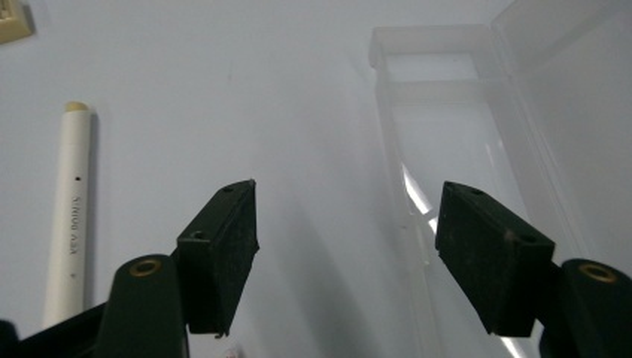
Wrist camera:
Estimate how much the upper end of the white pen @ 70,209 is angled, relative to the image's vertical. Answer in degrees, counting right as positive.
4
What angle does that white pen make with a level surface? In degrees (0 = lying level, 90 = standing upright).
1°.
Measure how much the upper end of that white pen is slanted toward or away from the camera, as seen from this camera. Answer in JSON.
{"direction": "away", "degrees": 23}
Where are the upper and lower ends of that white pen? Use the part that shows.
78,102 and 62,324
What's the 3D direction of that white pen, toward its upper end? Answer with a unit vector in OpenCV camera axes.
[-0.22, -0.90, 0.38]
